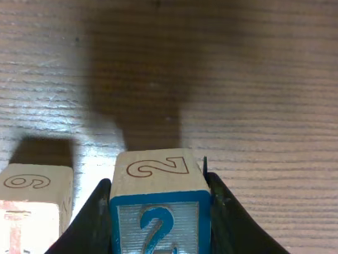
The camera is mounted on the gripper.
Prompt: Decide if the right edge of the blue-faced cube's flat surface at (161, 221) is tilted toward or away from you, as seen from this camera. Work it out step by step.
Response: Normal (right, down, forward): [0.15, 0.33, -0.93]
Result: Away

